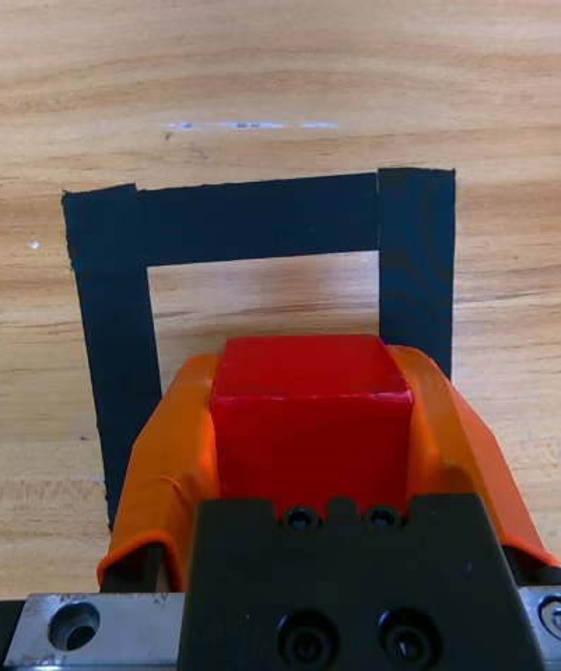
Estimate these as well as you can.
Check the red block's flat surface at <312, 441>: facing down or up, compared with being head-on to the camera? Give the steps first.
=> Normal (right, down, forward): [-0.01, 0.28, -0.96]
Result: Down
